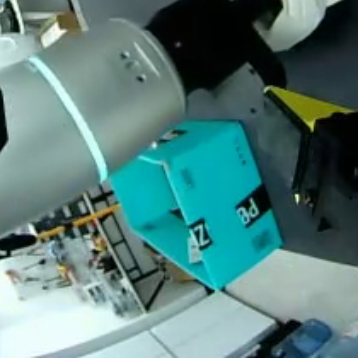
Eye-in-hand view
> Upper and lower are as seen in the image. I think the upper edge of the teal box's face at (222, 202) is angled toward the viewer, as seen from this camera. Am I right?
yep
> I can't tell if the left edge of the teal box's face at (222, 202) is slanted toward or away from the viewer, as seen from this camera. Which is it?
toward the viewer
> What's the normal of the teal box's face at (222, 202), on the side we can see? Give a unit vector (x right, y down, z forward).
(0.48, 0.16, -0.86)
